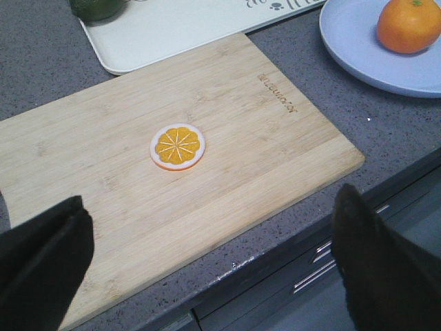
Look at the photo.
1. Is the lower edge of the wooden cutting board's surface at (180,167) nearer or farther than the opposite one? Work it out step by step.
Normal (right, down, forward): (-0.02, -0.53, -0.85)
Result: Nearer
